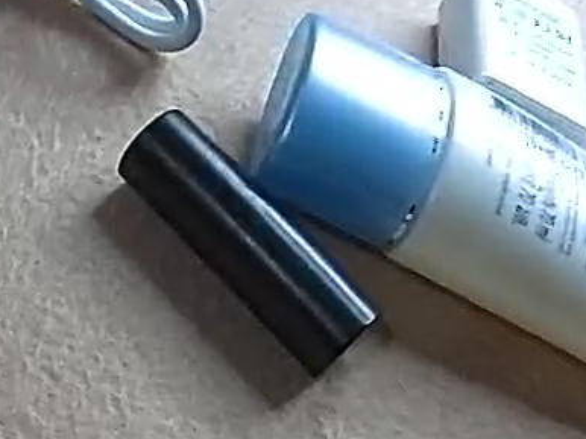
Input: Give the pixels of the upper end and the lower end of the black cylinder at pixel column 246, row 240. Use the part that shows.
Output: column 140, row 131 and column 348, row 353
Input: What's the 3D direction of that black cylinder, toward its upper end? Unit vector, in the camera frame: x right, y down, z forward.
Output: [-0.69, -0.70, 0.19]
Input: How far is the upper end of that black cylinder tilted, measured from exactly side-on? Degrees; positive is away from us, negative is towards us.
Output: 12
